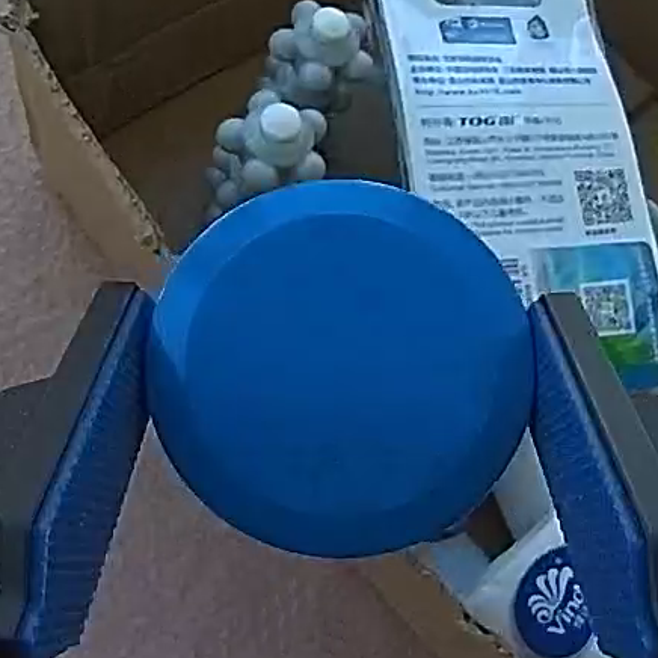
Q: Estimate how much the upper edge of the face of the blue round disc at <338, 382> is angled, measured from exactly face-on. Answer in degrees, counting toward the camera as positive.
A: -3
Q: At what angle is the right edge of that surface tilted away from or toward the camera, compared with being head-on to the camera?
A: 2° away
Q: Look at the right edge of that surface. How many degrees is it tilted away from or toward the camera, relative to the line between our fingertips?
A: 2° away
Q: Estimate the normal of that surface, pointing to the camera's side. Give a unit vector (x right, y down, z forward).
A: [0.03, -0.11, -0.99]
